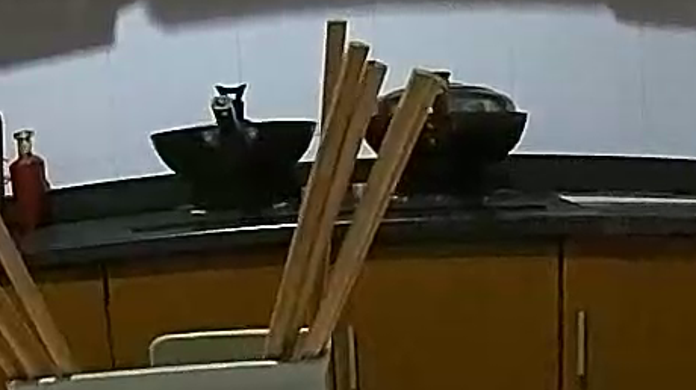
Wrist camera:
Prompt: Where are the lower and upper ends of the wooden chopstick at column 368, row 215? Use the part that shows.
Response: column 309, row 362 and column 430, row 70

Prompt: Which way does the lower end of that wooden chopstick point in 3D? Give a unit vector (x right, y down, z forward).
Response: [-0.35, 0.90, 0.27]

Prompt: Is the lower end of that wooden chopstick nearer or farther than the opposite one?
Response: farther

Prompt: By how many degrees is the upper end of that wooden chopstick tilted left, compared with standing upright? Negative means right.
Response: -24

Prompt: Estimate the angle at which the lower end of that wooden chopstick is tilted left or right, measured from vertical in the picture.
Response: 22° left

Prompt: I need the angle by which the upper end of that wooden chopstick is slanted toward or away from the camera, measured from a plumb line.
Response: 15° toward the camera

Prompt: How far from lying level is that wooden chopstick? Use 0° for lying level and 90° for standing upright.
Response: 63°

